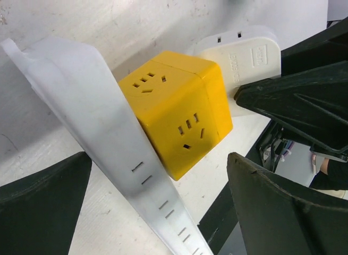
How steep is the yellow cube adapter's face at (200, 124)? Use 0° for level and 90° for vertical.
8 deg.

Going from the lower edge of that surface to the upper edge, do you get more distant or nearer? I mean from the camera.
Nearer.

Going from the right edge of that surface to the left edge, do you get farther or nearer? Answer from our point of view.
Nearer.

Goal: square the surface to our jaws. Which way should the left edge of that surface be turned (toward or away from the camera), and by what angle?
Turn it 35 deg away from the camera.

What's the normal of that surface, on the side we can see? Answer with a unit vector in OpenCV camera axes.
(0.59, 0.36, -0.73)

